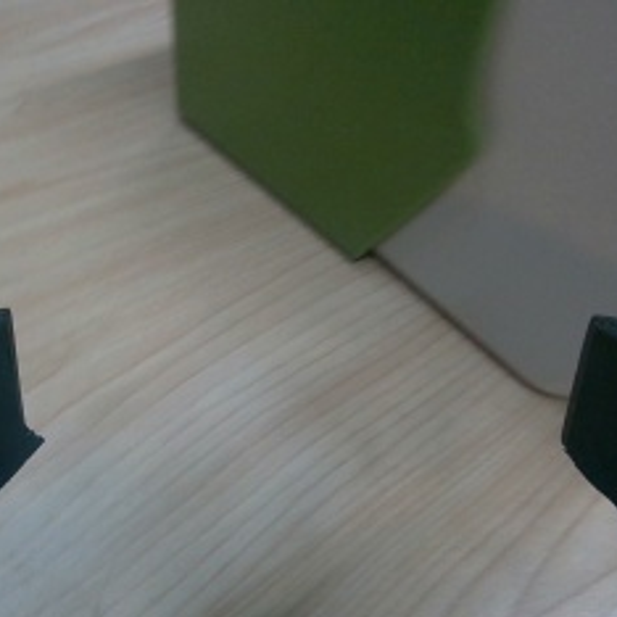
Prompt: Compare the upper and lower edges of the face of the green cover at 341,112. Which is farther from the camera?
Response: Lower

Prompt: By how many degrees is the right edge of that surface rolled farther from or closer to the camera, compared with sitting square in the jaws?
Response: Closer by 52°

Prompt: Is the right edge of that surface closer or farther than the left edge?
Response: Closer

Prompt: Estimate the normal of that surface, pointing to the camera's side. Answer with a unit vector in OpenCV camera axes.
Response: (-0.74, 0.44, -0.51)

